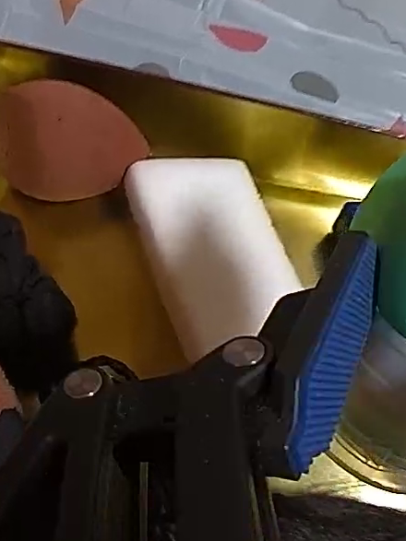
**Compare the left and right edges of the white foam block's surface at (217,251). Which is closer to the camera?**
left

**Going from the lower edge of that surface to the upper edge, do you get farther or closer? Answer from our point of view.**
farther

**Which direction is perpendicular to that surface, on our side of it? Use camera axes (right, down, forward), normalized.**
x=0.14, y=-0.40, z=-0.90

